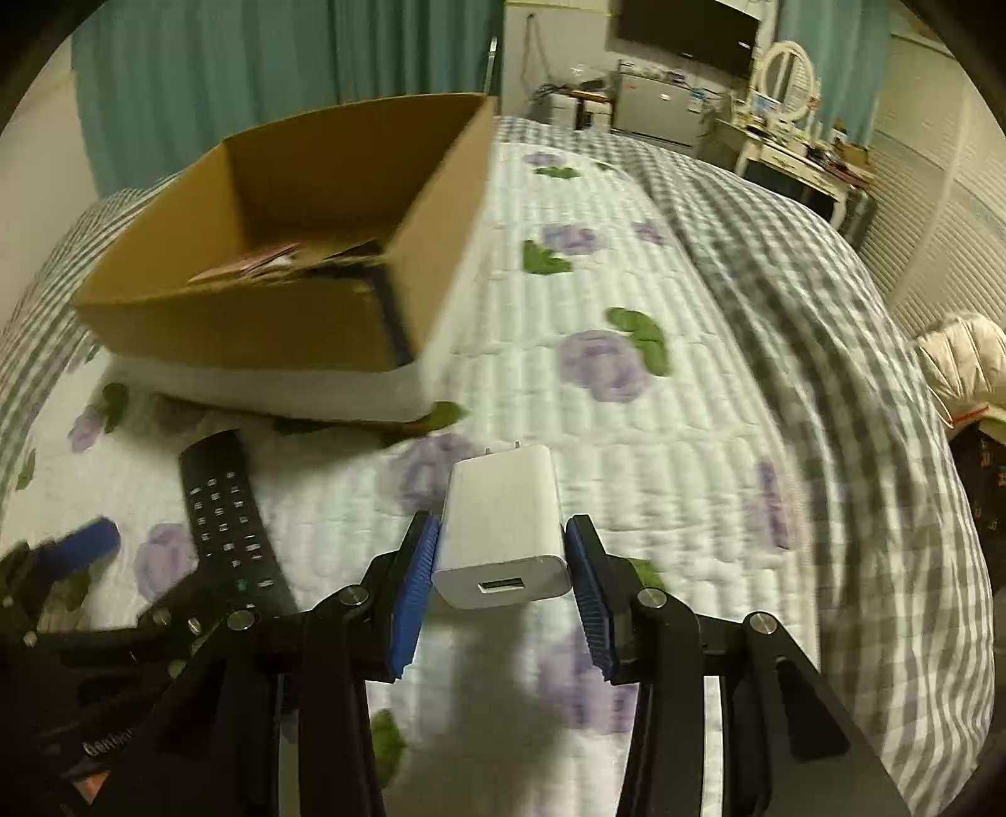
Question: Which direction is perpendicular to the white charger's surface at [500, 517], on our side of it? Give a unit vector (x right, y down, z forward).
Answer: [-0.24, -0.86, -0.45]

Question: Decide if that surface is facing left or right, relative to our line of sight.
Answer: left

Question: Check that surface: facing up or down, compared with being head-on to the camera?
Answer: up

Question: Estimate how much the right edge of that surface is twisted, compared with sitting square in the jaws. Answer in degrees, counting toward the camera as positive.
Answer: 14

